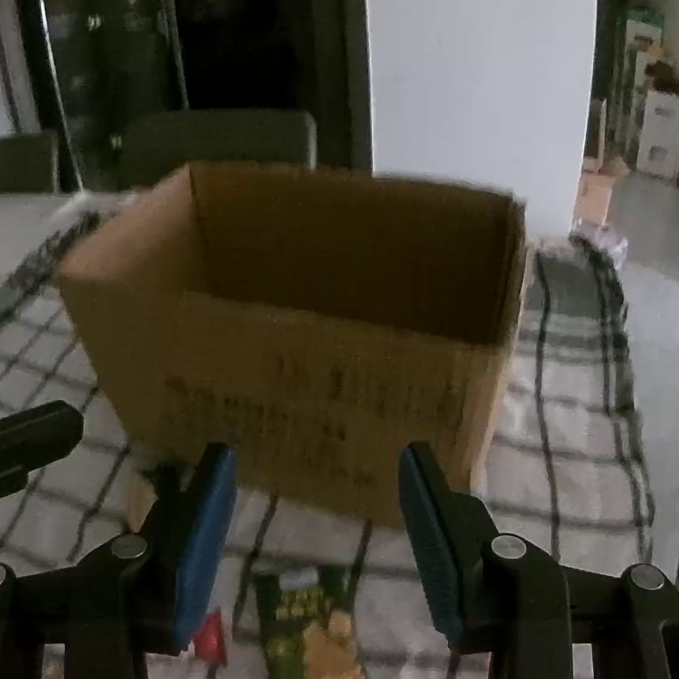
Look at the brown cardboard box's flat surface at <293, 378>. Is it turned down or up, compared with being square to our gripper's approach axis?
down

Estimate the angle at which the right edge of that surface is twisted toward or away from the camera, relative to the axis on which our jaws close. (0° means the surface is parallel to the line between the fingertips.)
toward by 22°

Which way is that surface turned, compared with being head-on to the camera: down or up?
down

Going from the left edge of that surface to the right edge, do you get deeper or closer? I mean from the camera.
closer

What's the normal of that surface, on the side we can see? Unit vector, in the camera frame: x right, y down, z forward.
x=-0.34, y=0.63, z=-0.69

